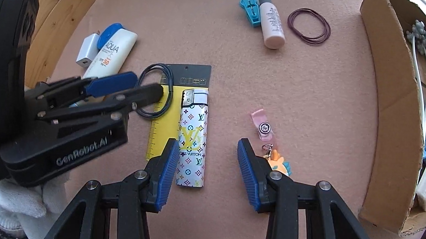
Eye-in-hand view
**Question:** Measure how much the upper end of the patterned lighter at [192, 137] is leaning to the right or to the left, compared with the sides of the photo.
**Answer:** right by 2 degrees

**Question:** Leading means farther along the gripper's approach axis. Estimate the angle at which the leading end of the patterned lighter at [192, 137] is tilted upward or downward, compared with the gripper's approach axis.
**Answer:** up by 60 degrees

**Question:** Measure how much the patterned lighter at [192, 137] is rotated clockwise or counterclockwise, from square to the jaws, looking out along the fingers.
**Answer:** CW by 2 degrees

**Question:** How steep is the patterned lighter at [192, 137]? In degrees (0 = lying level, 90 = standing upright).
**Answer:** 4 degrees

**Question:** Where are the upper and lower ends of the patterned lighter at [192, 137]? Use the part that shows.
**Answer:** [194, 88] and [191, 186]

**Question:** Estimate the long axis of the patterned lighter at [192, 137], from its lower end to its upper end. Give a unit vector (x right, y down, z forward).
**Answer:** [0.02, -0.99, 0.14]

